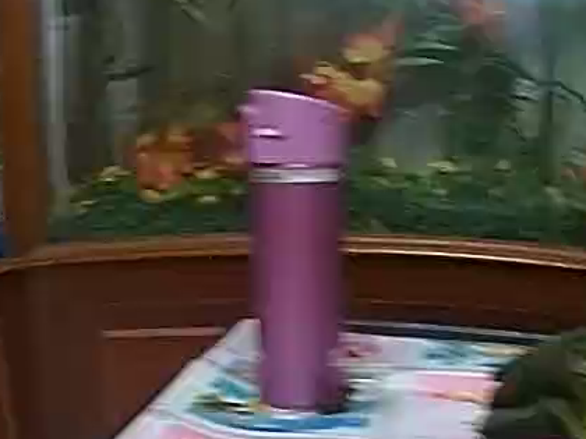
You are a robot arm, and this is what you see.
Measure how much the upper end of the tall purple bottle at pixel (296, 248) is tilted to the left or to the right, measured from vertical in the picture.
2 degrees left
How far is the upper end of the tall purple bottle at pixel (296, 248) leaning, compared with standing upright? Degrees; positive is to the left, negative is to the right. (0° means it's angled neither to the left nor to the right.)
4
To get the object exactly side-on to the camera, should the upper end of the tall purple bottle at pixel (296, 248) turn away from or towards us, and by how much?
Turn it 11 degrees away from us
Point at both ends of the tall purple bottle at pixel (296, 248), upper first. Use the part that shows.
(292, 87) and (303, 410)
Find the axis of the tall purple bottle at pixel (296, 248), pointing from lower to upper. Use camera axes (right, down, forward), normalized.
[-0.04, -0.99, -0.15]
